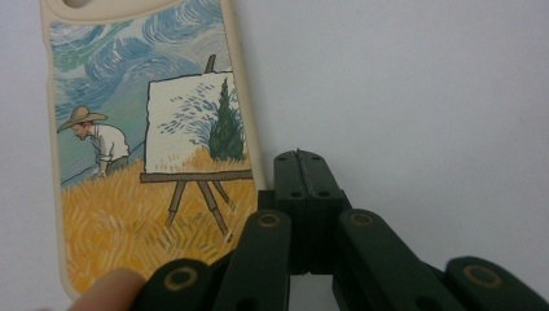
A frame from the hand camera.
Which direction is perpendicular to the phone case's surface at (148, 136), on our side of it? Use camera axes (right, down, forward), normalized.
(-0.06, -0.17, -0.98)

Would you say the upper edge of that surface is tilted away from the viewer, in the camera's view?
yes

